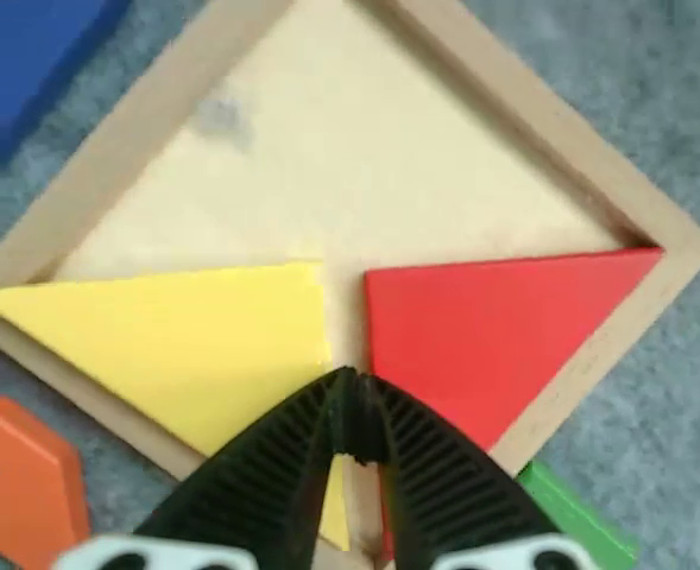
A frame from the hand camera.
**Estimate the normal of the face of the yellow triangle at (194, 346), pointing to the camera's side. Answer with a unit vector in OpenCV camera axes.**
x=0.04, y=0.13, z=-0.99

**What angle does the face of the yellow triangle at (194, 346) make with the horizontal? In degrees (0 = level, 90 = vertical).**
2 deg.

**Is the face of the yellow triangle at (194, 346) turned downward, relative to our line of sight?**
Yes.

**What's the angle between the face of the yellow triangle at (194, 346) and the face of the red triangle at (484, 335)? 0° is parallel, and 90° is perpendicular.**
2 deg.

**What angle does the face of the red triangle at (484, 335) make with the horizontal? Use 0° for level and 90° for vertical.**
1 deg.

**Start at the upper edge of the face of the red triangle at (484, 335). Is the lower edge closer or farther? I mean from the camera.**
Farther.

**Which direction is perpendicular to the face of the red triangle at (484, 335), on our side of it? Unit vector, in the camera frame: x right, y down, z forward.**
x=0.00, y=0.12, z=-0.99

